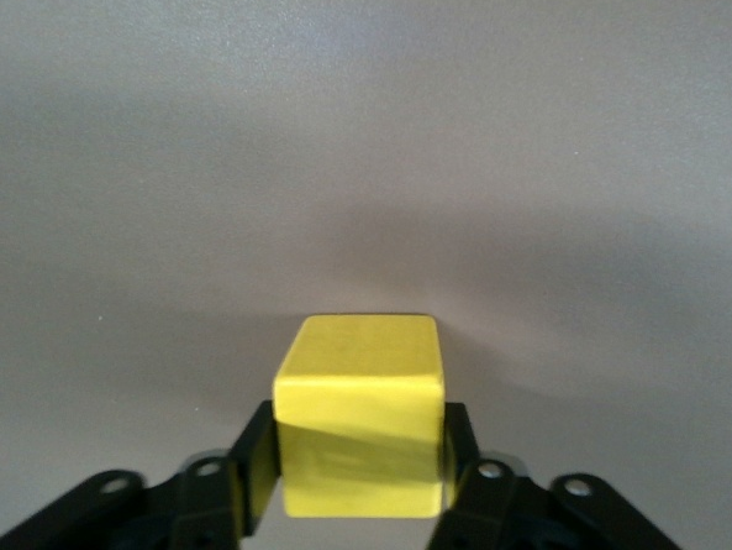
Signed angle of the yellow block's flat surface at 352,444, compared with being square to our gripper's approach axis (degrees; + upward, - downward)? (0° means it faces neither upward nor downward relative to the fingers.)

-7

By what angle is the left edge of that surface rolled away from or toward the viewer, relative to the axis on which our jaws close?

away by 1 deg

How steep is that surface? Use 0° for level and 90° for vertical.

2 deg

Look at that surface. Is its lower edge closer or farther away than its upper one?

farther away

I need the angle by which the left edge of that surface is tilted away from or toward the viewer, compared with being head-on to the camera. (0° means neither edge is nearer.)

away by 7 deg

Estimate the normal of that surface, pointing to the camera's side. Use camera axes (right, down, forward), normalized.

x=-0.08, y=0.28, z=-0.96

